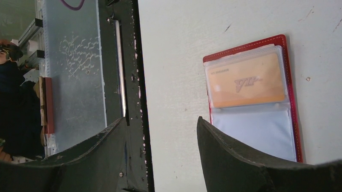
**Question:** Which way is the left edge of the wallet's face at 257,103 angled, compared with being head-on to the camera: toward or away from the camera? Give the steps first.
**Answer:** Normal (right, down, forward): (-0.62, 0.08, -0.78)
Result: away from the camera

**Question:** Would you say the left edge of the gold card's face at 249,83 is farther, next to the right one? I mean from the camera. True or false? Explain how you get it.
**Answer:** Normal (right, down, forward): (-0.62, 0.08, -0.78)
Result: true

